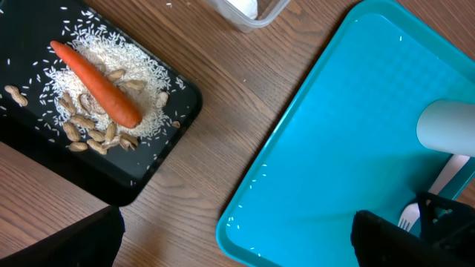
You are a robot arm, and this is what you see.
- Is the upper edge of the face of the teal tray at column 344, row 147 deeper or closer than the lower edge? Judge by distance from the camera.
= closer
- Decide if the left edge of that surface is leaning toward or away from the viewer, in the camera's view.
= toward
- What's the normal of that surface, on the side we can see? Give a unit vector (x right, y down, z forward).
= x=0.07, y=0.21, z=-0.98
